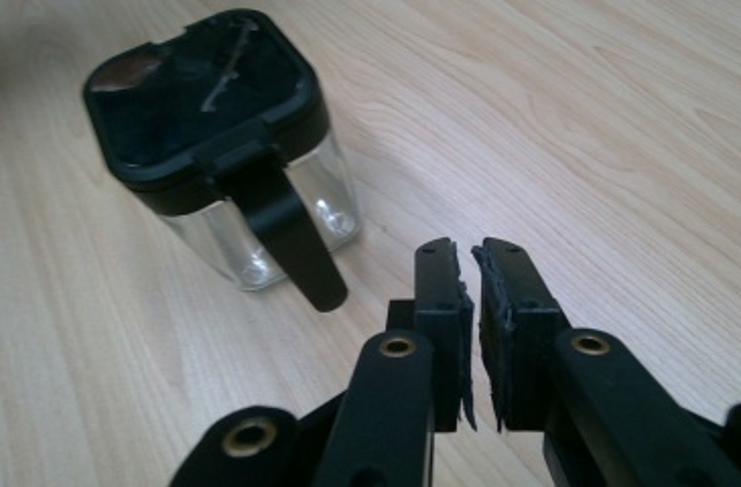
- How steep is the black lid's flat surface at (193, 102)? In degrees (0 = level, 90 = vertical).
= 1°.
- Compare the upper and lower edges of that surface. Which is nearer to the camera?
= Lower.
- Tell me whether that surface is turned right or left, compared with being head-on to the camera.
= Left.
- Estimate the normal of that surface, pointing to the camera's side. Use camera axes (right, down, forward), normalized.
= [-0.16, -0.51, -0.85]
